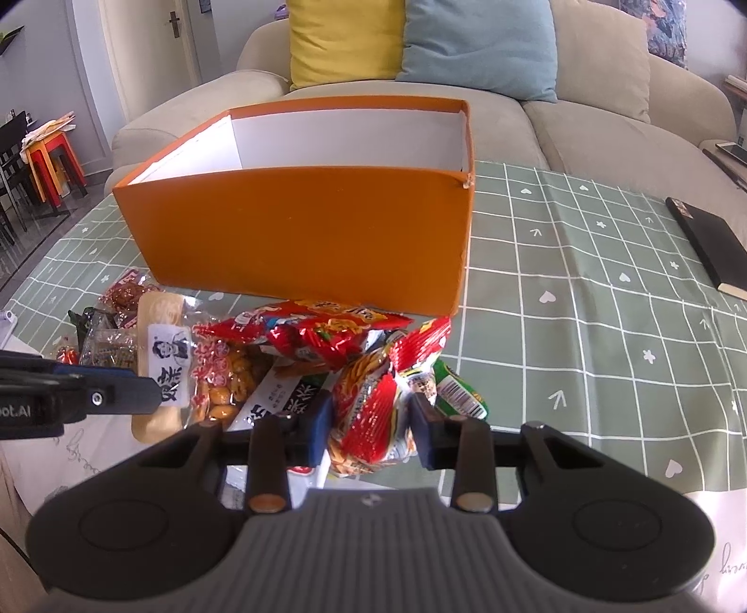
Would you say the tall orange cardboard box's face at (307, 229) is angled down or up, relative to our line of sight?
down

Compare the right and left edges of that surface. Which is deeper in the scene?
the left edge

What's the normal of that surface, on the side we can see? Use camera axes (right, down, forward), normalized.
(-0.20, 0.72, -0.67)

